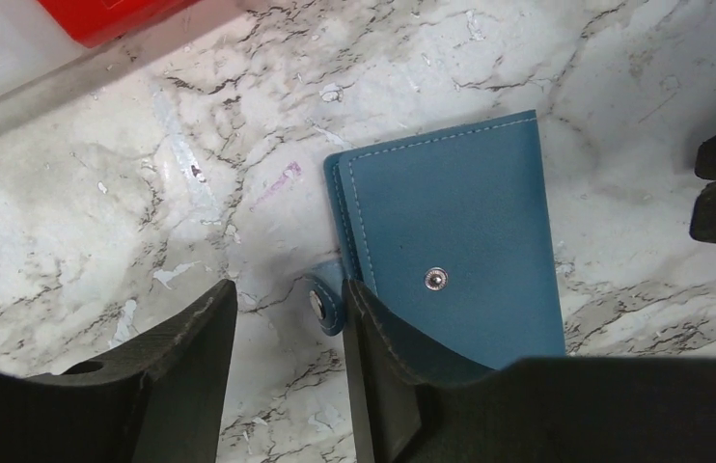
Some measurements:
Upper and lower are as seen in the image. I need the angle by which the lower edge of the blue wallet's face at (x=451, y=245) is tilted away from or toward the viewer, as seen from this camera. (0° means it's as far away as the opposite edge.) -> 9 degrees away
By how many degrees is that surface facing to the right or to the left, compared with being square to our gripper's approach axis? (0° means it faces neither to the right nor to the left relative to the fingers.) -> 5 degrees right
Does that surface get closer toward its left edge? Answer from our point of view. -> Yes
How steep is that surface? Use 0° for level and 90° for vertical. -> 6 degrees
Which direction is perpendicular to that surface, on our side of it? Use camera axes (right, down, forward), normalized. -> x=0.19, y=0.11, z=-0.98
